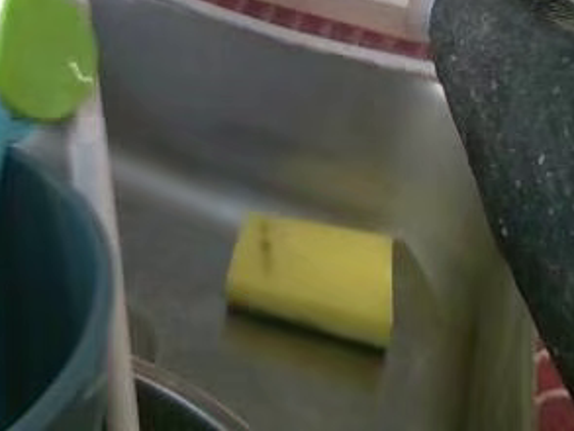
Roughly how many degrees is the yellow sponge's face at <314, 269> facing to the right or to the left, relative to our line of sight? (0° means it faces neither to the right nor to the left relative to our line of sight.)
7° to the right
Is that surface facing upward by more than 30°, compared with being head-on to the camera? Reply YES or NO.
YES
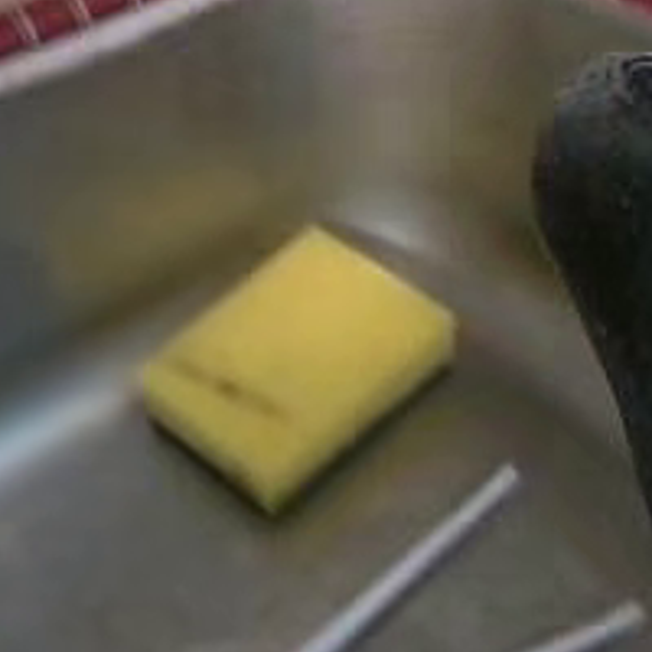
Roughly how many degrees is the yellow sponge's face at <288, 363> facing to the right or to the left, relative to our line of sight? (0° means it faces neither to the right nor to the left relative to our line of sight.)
2° to the left
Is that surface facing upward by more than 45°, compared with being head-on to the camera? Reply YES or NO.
NO
